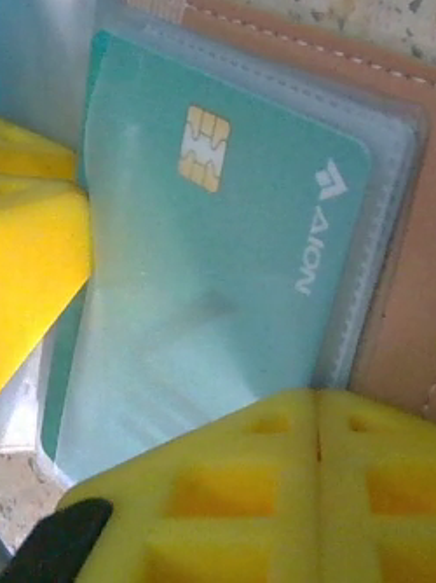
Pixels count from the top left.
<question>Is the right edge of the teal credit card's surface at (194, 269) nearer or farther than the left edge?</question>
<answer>Nearer.</answer>
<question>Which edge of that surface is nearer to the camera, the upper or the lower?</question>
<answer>Upper.</answer>
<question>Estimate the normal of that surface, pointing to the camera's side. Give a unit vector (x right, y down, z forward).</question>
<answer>[-0.70, 0.23, -0.67]</answer>
